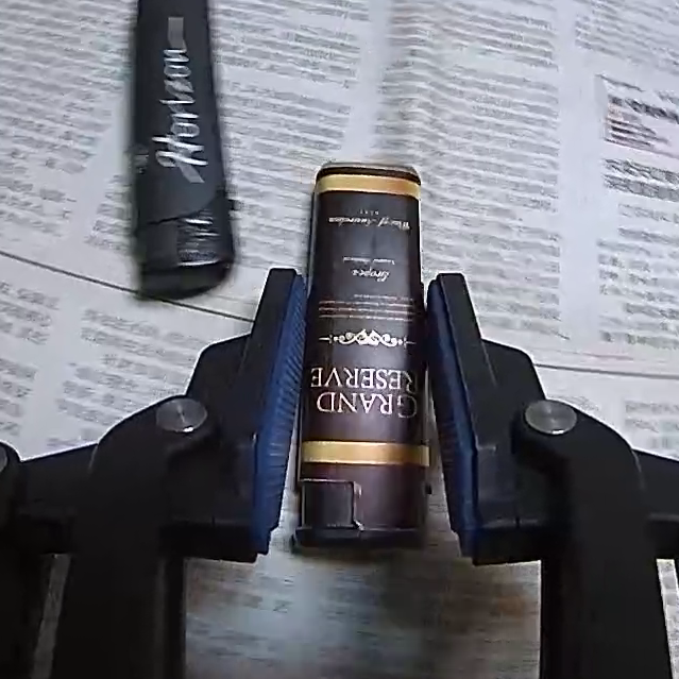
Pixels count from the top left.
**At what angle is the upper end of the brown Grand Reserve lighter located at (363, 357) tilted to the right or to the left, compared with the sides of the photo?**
1 degree to the right.

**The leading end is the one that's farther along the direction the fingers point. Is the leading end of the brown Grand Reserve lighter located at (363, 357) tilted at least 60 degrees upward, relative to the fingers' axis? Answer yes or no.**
No.

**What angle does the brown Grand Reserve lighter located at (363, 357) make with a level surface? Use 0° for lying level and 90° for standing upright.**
0 degrees.

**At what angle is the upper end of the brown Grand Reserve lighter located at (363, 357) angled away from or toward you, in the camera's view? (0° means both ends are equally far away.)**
16 degrees away from me.

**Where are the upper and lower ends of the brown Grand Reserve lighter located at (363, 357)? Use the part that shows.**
(367, 164) and (360, 548)

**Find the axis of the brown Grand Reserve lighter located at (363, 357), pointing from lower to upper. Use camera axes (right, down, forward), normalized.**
[0.03, -0.96, 0.28]

